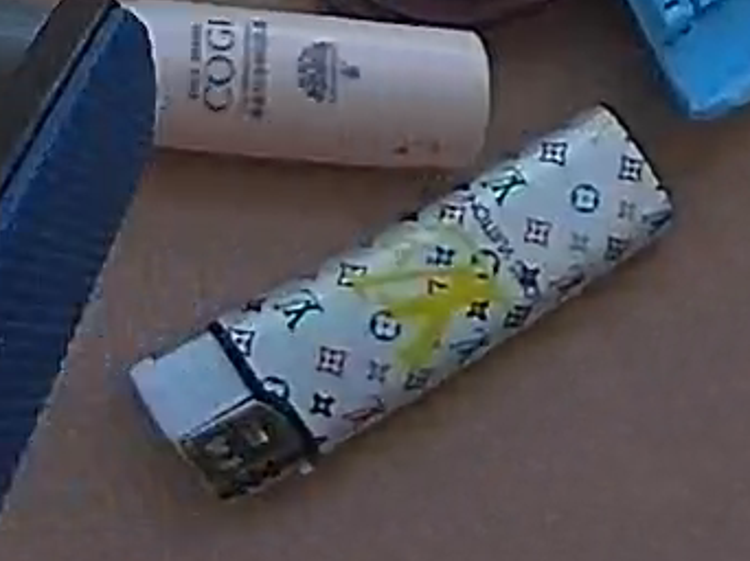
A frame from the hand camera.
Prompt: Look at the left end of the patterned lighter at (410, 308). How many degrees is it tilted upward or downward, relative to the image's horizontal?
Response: 32 deg downward.

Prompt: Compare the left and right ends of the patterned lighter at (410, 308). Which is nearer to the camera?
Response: The left end.

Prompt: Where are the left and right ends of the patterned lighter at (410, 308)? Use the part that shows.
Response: (171, 451) and (643, 152)

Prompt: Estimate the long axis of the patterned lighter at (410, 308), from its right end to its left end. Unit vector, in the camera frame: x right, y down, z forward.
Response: x=-0.82, y=0.53, z=-0.22

